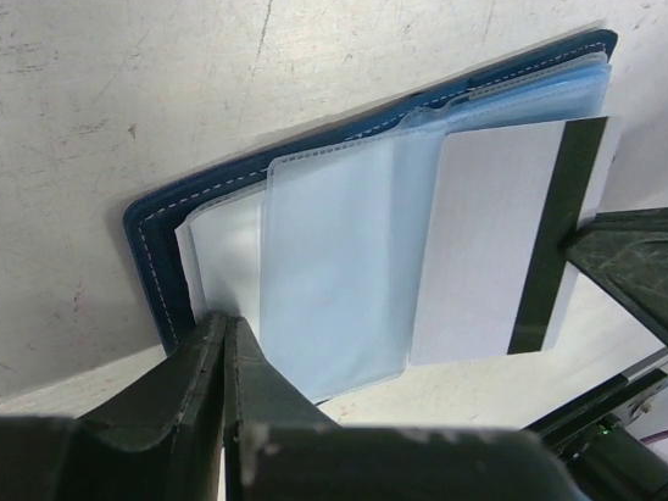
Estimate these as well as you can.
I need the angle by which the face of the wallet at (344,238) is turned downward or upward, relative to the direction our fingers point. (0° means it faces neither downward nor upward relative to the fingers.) Upward by 17°.
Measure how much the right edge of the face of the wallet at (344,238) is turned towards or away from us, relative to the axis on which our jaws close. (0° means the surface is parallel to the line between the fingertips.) Away from us by 23°.
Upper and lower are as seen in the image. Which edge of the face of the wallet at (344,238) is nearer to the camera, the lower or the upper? The upper edge.
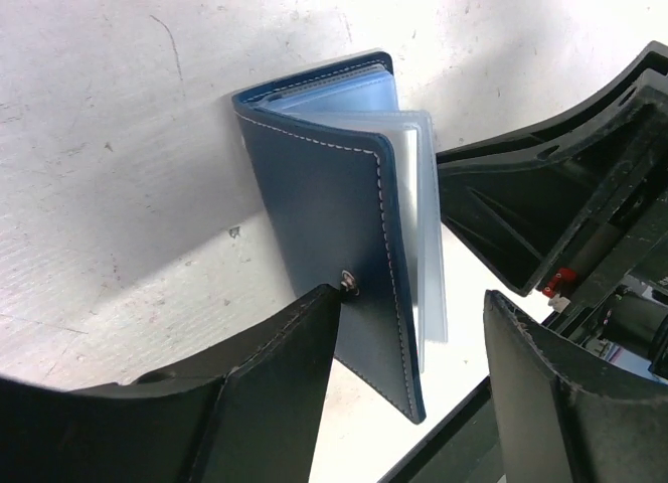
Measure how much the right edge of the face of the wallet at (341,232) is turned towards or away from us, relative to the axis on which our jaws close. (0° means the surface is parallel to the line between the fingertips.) Towards us by 46°.
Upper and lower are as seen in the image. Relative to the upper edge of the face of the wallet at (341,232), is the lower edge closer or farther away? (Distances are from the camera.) Farther away.
